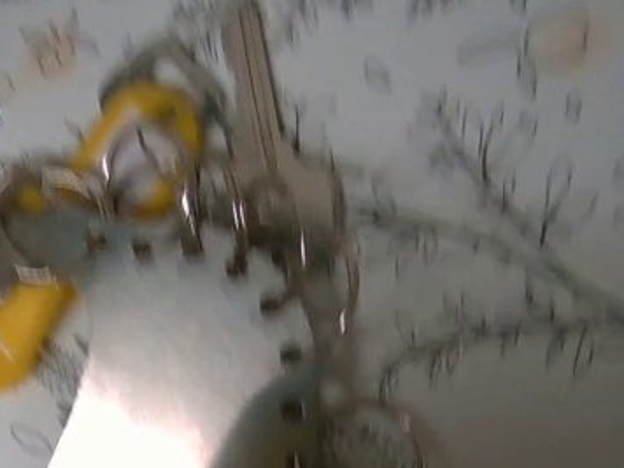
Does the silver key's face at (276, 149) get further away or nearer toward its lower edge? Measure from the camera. nearer
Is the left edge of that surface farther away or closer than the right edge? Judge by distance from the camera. farther away
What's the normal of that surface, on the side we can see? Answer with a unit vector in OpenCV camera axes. x=-0.18, y=-0.18, z=-0.97
